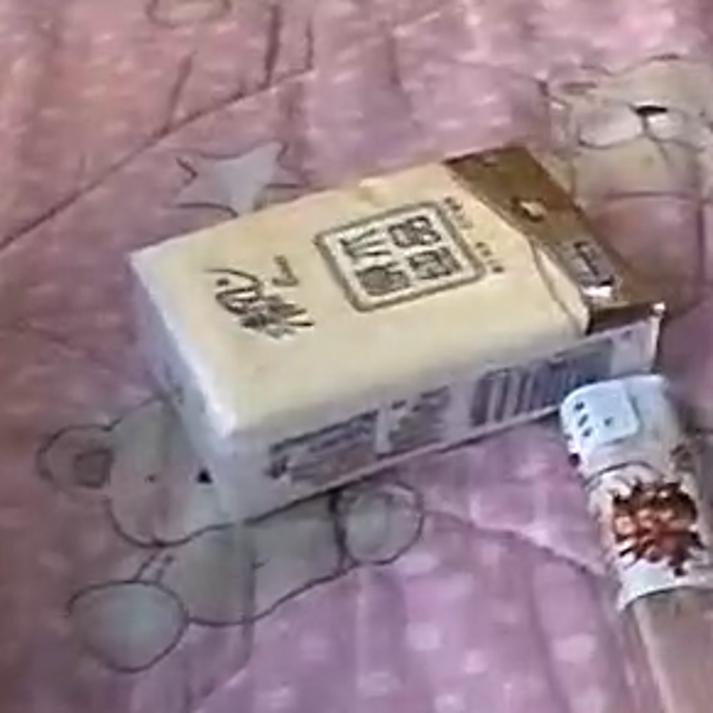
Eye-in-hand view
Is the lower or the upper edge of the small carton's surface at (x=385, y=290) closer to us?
the lower edge

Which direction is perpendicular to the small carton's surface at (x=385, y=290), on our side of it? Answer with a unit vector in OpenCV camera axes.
(-0.02, -0.71, -0.70)

